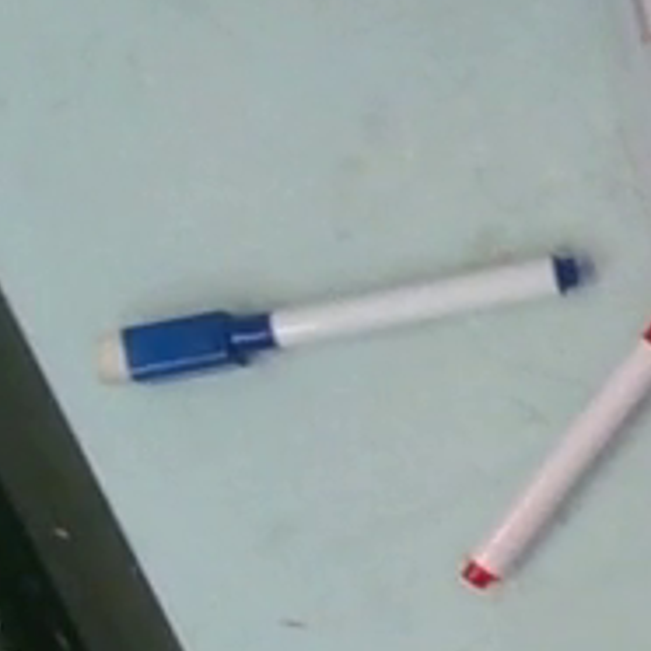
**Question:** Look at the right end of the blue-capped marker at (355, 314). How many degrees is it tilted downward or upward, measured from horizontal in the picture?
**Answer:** Upward by 11°

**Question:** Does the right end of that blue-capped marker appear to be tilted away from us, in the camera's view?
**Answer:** No

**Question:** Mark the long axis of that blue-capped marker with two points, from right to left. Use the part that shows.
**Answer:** (590, 270) and (97, 363)

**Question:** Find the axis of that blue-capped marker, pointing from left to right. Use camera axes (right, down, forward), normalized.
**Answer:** [0.95, -0.21, -0.22]

